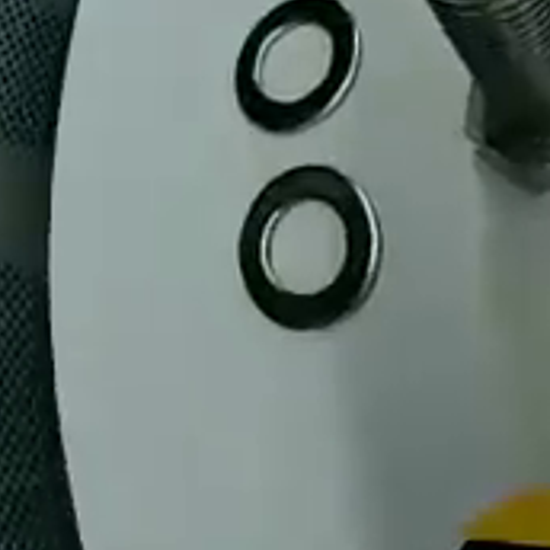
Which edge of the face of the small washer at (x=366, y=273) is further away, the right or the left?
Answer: Left
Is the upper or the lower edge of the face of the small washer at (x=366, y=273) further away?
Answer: Upper
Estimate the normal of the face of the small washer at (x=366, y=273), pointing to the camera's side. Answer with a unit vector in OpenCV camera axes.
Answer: x=-0.53, y=-0.15, z=-0.84
